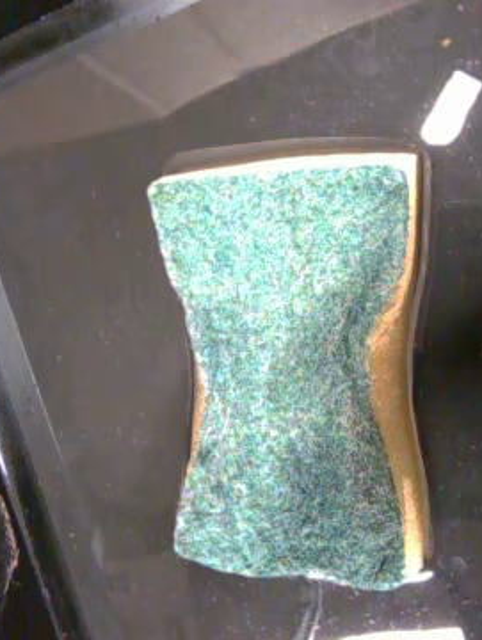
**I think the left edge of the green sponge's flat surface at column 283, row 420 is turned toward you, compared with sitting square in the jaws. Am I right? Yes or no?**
no

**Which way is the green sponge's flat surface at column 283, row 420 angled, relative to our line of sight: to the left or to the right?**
to the left

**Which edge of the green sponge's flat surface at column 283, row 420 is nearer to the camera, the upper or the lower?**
the upper edge

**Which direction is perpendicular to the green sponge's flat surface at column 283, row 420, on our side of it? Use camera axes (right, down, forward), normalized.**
[-0.29, 0.12, -0.95]

